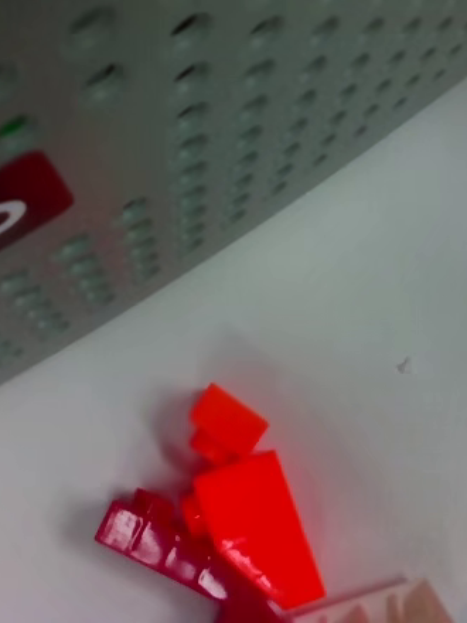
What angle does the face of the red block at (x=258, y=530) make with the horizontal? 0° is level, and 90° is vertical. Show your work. Normal (right, down, forward): (0.13, -0.12, -0.98)
Up: (0.06, -0.16, -0.99)
Result: 4°
